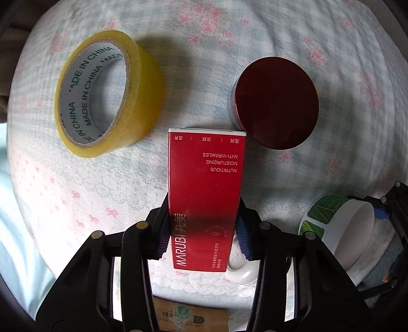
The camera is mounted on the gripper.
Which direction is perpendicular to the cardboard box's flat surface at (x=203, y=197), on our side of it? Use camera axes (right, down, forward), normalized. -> x=-0.03, y=0.20, z=-0.98
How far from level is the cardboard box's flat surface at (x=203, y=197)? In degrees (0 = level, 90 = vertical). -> 6°
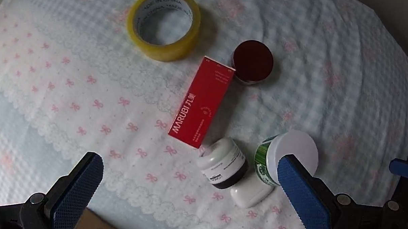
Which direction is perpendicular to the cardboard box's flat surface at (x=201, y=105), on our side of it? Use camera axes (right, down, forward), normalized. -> x=0.03, y=-0.01, z=-1.00
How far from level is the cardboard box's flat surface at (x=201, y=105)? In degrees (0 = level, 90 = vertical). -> 2°
